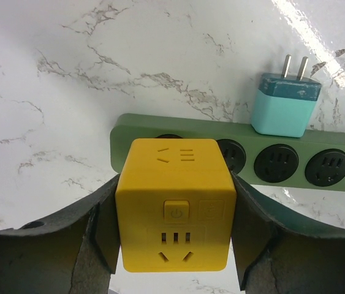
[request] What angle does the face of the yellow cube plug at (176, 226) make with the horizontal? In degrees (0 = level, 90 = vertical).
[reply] 4 deg
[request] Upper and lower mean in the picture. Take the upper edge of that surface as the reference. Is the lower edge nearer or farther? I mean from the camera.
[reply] Farther
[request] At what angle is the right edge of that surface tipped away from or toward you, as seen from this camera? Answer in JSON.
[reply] {"direction": "away", "degrees": 3}
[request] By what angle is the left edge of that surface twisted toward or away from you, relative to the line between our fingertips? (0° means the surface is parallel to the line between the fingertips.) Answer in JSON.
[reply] {"direction": "toward", "degrees": 3}
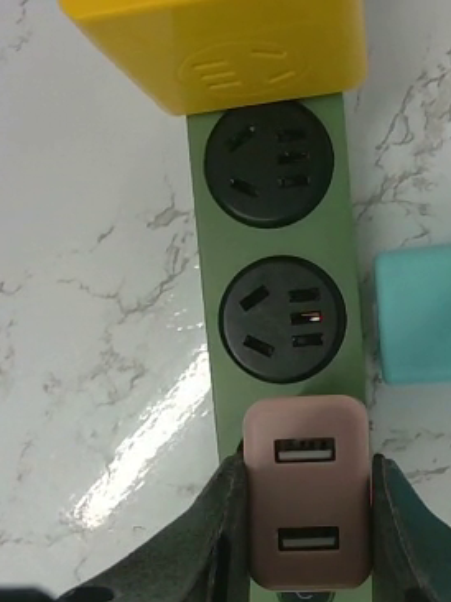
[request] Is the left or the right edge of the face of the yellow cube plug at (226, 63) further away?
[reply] Right
